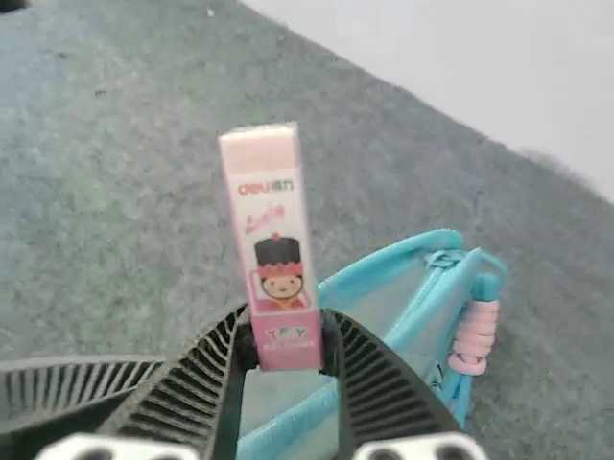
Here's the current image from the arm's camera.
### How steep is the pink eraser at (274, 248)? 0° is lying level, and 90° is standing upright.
52°

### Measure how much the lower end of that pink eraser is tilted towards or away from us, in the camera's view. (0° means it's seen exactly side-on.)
20° away

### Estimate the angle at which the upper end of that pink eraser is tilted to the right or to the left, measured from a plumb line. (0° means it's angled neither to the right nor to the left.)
8° left

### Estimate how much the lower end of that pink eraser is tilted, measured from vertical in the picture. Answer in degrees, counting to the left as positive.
-10

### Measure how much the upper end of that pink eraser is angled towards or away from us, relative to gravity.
37° away

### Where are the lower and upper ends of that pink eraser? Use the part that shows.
(295, 373) and (253, 126)

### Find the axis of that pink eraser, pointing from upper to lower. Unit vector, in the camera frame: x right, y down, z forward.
(0.13, 0.95, 0.29)

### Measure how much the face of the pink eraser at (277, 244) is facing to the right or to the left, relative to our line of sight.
0°

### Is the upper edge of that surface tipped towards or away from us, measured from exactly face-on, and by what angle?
18° towards

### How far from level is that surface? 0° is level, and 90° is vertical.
52°

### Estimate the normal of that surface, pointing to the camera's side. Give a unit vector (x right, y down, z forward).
(0.07, 0.28, -0.96)

